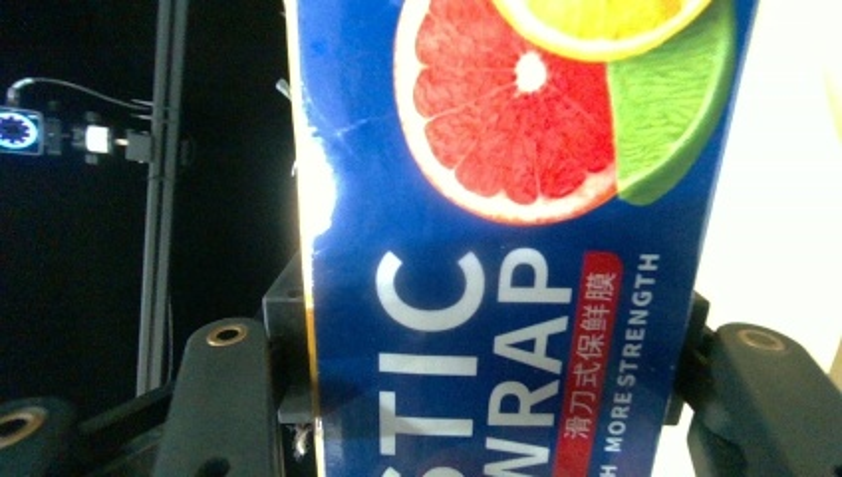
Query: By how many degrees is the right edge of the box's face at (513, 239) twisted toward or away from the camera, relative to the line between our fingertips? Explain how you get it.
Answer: Normal (right, down, forward): x=-0.04, y=0.30, z=-0.95
Line between the fingertips: x=1.00, y=0.01, z=0.01
Result: 3° toward the camera
